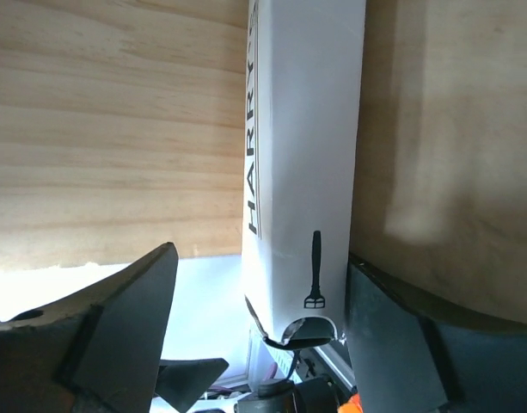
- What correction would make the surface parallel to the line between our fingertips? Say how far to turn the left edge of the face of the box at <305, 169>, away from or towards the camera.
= Turn it 5° away from the camera.
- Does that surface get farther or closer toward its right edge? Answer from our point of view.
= Farther.
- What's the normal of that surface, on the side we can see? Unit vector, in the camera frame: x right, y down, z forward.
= (0.11, 0.13, -0.98)
